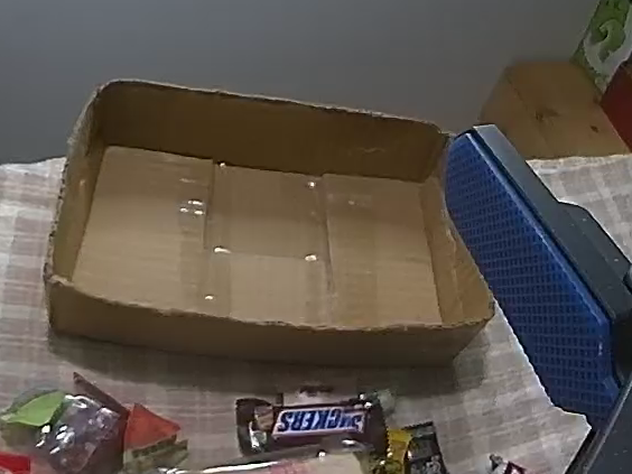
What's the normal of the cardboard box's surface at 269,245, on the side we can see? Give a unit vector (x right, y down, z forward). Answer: (0.24, -0.56, -0.79)
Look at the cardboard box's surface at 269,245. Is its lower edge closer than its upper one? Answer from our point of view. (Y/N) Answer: Y
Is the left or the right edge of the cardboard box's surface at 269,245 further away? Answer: the right edge
